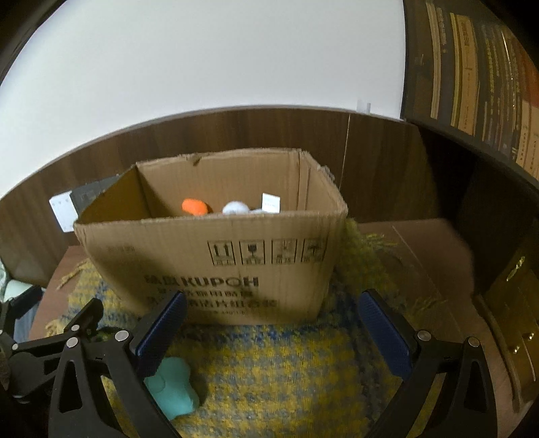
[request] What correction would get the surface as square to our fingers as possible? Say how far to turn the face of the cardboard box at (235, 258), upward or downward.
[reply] turn it upward by 24 degrees
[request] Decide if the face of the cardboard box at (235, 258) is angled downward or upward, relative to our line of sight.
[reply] downward
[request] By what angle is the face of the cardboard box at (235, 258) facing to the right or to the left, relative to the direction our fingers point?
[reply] to the right by 4 degrees
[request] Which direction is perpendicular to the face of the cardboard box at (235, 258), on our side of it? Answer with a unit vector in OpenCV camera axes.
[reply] x=0.04, y=0.57, z=-0.82
